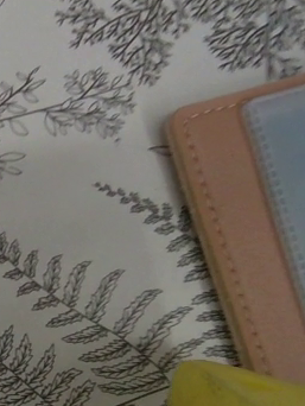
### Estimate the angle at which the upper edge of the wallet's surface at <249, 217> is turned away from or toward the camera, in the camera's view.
7 deg away from the camera

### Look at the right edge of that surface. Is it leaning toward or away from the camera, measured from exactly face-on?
away from the camera

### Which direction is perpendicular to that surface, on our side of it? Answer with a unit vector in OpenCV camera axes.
x=0.39, y=-0.13, z=-0.91

